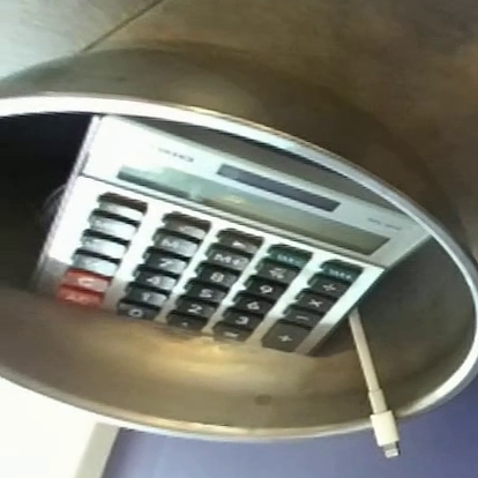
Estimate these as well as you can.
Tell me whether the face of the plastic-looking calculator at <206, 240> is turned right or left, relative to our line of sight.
Left

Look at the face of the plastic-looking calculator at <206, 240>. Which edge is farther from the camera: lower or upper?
The lower edge

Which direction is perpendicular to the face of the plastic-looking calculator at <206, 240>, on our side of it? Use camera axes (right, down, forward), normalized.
[-0.22, 0.84, -0.49]

